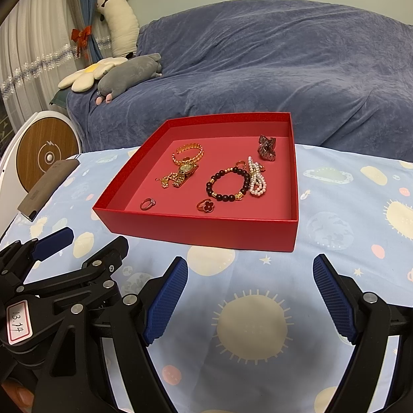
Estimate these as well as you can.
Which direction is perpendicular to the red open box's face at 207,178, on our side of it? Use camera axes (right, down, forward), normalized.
x=-0.23, y=-0.67, z=-0.71
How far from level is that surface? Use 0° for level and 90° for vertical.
1°
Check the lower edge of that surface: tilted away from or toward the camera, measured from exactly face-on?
toward
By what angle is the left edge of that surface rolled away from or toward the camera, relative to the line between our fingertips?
away by 5°
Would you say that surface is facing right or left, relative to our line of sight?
left
